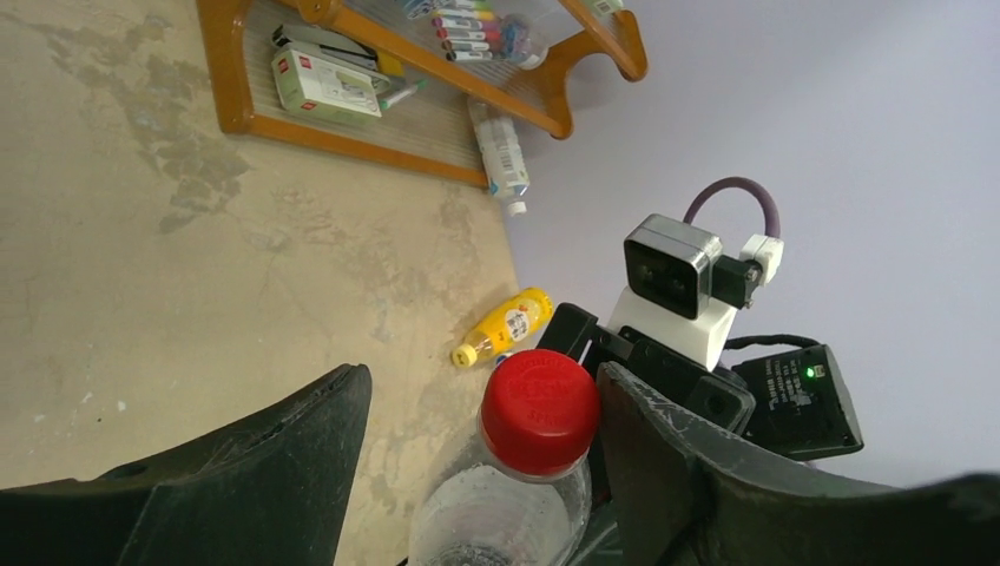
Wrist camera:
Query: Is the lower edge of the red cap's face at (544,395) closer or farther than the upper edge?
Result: closer
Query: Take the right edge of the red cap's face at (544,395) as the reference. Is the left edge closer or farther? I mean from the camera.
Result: closer
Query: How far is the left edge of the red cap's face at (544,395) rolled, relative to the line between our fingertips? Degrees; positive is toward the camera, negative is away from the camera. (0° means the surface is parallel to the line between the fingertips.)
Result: 10
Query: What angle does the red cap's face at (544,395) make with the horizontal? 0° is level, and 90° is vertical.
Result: 48 degrees
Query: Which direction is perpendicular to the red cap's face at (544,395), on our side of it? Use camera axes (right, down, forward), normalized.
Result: (0.18, -0.68, -0.71)
